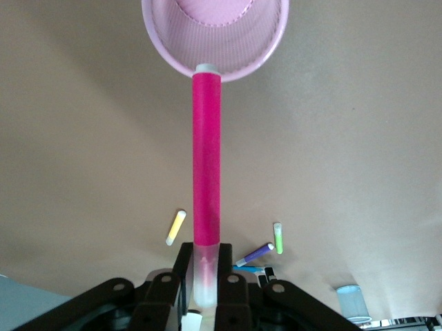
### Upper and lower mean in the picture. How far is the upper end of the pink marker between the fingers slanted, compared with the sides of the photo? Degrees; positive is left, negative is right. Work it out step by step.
Ends: upper (207, 64); lower (204, 307)
Result: -1

